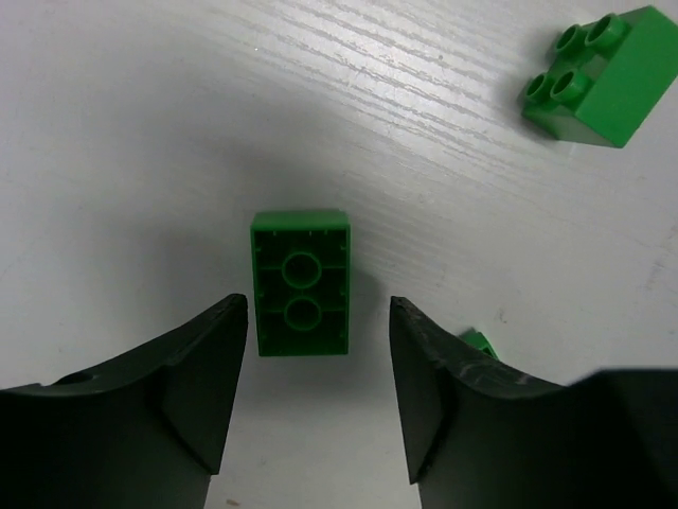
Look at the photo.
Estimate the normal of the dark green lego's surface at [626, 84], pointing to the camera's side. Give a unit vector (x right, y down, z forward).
x=0.04, y=0.31, z=-0.95
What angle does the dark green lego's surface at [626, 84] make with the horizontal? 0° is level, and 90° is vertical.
2 deg
